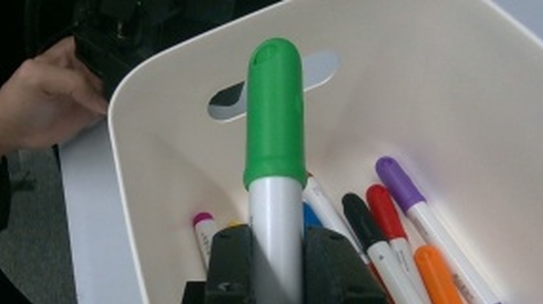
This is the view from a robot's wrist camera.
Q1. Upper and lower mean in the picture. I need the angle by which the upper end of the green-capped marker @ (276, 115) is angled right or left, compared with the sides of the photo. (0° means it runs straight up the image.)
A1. 1 degree right

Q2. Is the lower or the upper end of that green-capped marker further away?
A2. upper

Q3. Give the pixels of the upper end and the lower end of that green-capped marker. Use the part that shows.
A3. (277, 38) and (275, 186)

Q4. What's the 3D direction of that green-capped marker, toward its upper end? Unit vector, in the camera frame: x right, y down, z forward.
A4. x=0.01, y=-0.86, z=0.51

